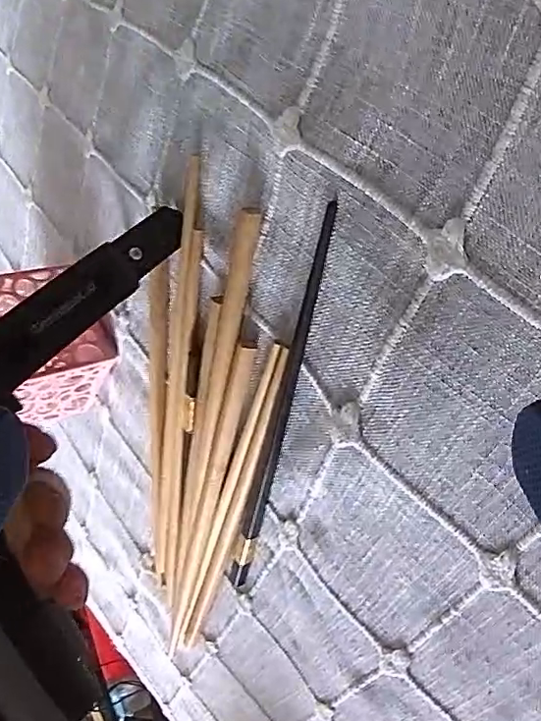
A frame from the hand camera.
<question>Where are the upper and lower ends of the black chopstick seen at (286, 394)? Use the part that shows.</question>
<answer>(333, 198) and (235, 587)</answer>
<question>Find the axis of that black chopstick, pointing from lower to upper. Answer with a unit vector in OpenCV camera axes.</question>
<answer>x=0.18, y=-0.82, z=-0.55</answer>
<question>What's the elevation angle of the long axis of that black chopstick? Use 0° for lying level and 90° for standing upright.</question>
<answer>0 degrees.</answer>
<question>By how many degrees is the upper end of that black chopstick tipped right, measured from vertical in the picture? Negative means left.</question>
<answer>14</answer>
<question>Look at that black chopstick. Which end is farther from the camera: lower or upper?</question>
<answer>Lower.</answer>
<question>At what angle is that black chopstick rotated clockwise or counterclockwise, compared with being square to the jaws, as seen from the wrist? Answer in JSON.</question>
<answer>{"direction": "clockwise", "degrees": 10}</answer>
